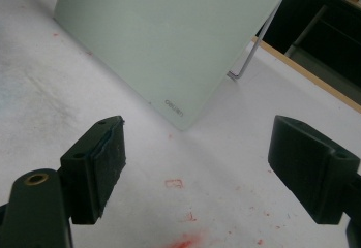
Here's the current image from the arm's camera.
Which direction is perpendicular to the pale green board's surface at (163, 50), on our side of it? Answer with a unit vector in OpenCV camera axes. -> [-0.44, 0.19, -0.88]
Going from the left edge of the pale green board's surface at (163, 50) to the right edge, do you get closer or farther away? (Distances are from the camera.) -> closer
